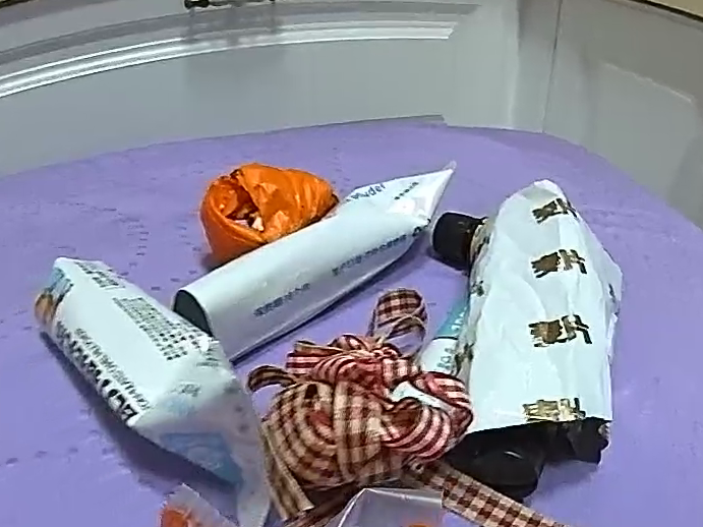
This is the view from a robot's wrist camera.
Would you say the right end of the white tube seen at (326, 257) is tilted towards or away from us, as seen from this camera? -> away
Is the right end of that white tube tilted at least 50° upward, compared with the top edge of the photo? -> no
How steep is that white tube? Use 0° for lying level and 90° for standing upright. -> 5°
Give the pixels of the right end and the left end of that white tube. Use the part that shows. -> (460, 176) and (195, 344)
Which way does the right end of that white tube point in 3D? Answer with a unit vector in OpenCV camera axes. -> [0.65, -0.44, 0.62]
